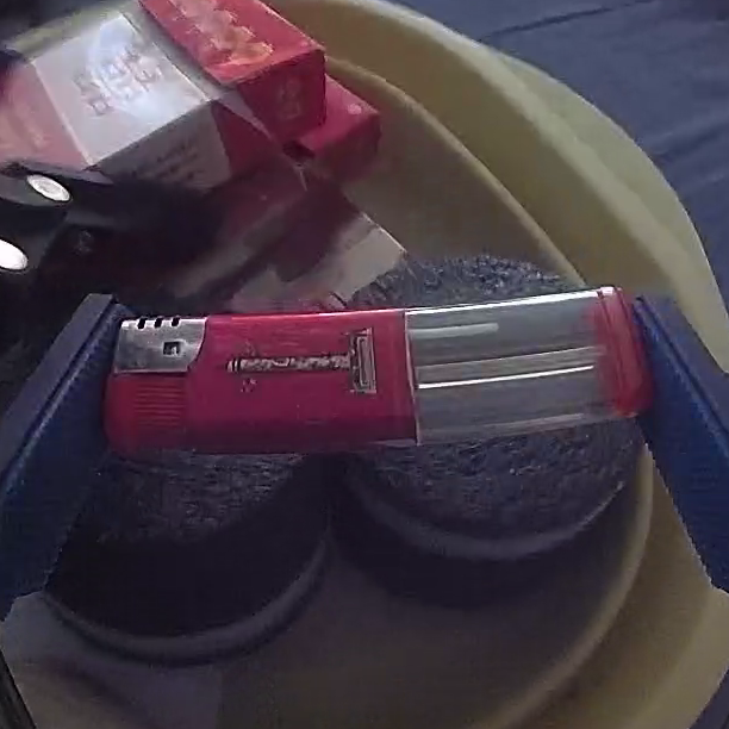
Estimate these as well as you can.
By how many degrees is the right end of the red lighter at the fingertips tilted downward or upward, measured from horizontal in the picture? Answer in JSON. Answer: {"direction": "up", "degrees": 4}
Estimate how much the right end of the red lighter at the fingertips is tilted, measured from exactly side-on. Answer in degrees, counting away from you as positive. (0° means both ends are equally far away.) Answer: 1
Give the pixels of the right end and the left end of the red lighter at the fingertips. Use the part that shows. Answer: <648, 350> and <100, 389>
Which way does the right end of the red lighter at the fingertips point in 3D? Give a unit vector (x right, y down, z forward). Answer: (1.00, -0.07, 0.01)
